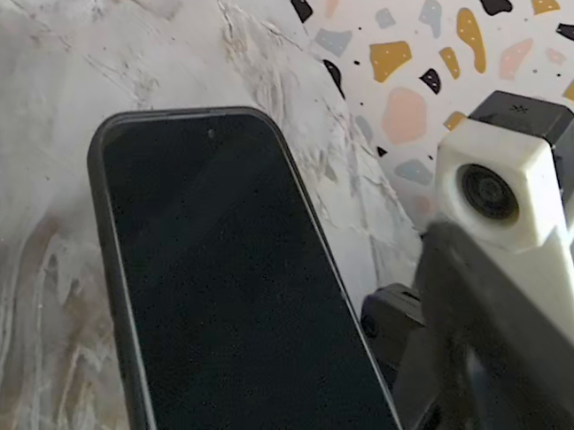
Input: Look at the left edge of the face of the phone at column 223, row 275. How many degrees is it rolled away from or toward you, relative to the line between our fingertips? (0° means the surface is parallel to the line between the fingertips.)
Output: 26° toward.
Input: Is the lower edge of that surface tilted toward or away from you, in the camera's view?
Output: Toward.
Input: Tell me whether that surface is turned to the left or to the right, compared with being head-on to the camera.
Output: Right.
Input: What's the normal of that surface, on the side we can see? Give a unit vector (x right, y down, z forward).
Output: [0.53, -0.37, -0.77]
